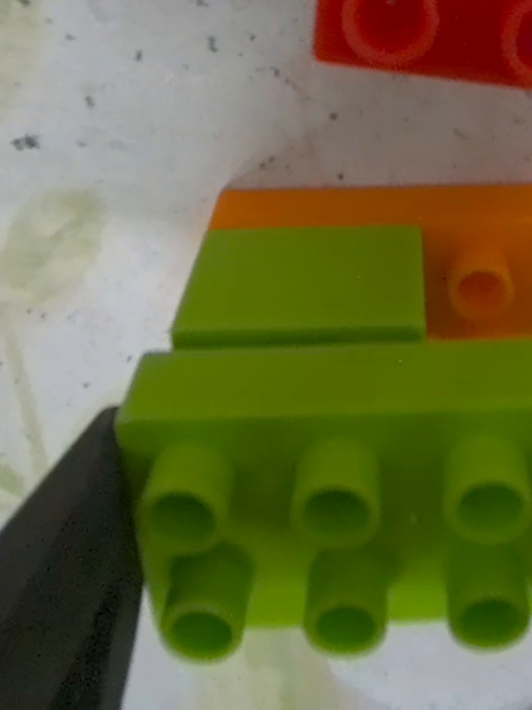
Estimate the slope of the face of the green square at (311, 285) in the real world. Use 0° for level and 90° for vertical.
90°.

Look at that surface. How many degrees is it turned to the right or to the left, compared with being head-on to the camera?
Left by 6°.

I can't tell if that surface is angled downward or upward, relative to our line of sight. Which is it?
Up.

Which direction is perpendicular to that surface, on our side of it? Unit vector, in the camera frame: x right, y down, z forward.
x=-0.09, y=-0.74, z=-0.67

